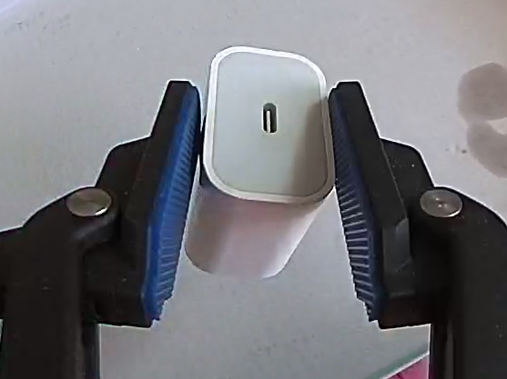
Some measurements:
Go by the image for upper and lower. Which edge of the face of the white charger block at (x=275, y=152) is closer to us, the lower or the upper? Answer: lower
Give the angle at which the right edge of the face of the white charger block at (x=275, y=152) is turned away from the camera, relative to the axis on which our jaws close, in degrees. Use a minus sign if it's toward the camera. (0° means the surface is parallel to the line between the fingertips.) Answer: 6
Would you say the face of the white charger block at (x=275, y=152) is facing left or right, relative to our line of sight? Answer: right
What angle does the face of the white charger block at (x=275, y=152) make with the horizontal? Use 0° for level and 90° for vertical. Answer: 20°
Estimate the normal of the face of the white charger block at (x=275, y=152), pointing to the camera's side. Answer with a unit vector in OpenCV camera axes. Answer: [0.10, -0.39, -0.91]
